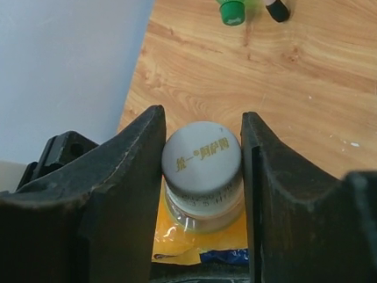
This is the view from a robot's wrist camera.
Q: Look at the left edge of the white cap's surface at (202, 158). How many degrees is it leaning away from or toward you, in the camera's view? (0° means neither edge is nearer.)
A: Away by 3 deg.
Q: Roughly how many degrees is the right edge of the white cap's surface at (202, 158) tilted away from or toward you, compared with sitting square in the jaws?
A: 0 deg.
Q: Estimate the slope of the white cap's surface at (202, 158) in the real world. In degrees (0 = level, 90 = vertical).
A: 53 deg.
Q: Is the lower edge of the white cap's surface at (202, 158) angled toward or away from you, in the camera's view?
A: Toward.
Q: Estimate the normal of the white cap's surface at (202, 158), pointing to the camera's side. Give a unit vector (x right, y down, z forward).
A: [-0.08, -0.41, -0.91]
